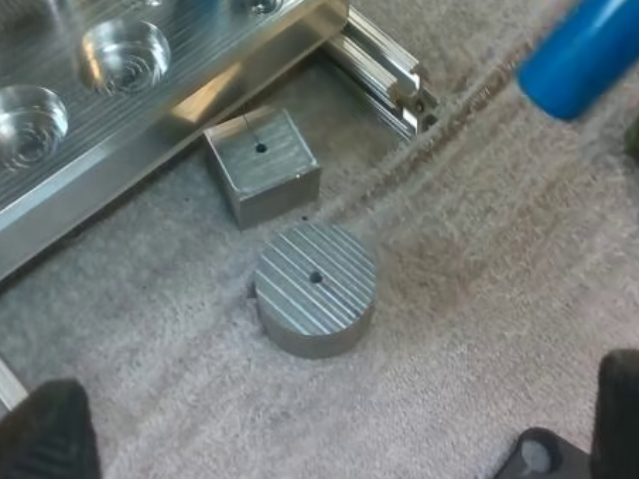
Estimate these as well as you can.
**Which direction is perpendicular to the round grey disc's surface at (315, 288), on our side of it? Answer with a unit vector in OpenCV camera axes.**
x=0.02, y=-0.42, z=-0.91

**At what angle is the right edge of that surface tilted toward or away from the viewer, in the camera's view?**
Away by 1 degree.

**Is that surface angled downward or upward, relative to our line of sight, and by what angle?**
Up by 22 degrees.

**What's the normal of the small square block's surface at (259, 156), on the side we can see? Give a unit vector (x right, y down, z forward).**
x=0.01, y=-0.42, z=-0.91

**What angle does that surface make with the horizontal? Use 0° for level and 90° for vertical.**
0 degrees.

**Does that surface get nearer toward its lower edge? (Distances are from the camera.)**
Yes.

